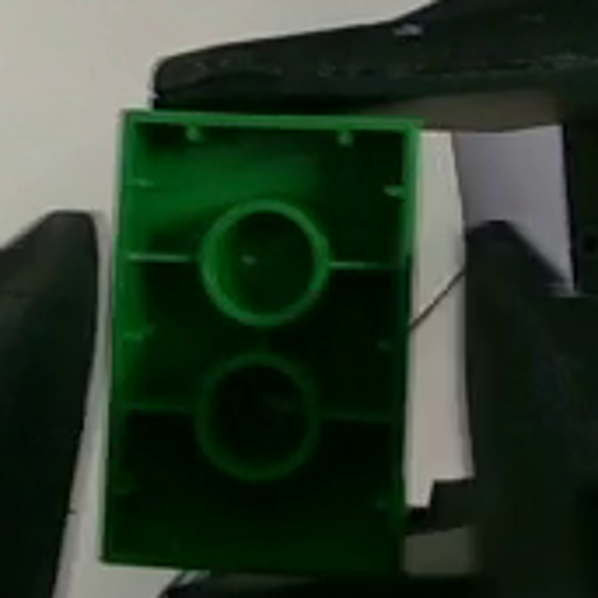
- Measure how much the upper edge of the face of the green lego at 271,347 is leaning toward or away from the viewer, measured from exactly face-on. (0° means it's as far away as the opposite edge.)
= Away from the viewer by 1 degree
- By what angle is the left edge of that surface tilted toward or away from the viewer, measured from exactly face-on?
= Away from the viewer by 3 degrees
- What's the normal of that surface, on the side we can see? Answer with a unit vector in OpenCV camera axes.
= (-0.04, -0.05, -1.00)
